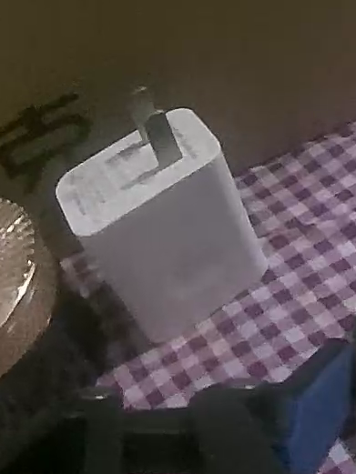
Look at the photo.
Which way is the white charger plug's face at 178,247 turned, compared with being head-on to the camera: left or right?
right
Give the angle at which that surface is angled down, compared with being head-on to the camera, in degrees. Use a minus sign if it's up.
37
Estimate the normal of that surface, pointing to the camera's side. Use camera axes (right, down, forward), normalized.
[0.33, 0.56, -0.76]
